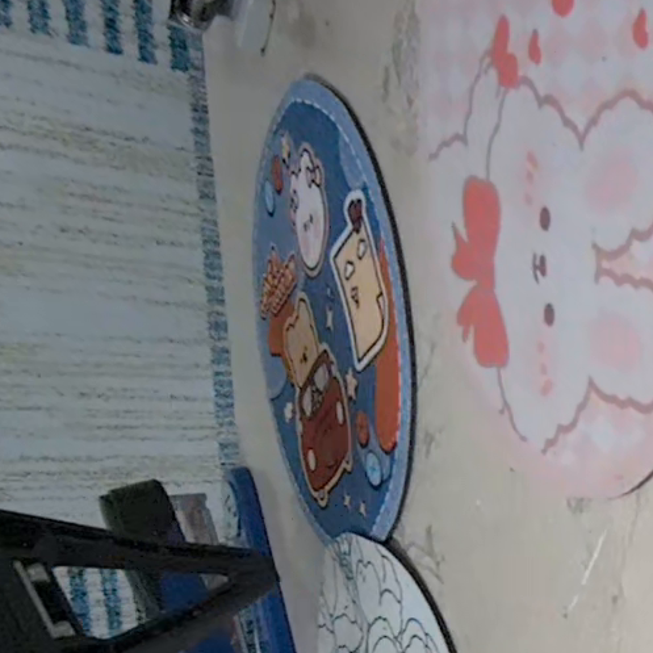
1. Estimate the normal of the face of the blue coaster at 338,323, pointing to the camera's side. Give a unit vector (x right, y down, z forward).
(-0.96, 0.01, -0.28)
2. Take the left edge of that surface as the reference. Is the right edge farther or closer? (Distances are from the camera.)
closer
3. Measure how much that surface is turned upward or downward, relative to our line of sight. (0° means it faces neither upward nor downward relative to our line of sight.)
1 degree down
